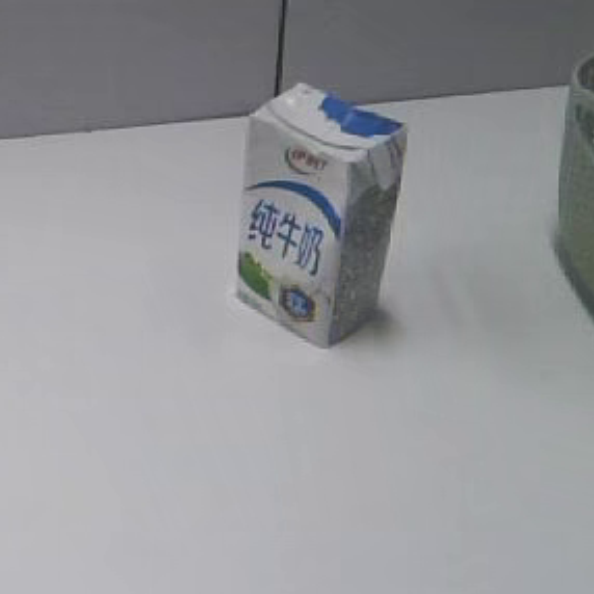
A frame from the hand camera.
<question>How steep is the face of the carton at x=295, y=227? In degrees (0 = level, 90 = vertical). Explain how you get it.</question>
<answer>Normal (right, down, forward): (-0.65, 0.44, -0.62)
Up: (0.07, -0.79, -0.62)
Result: 90 deg.</answer>
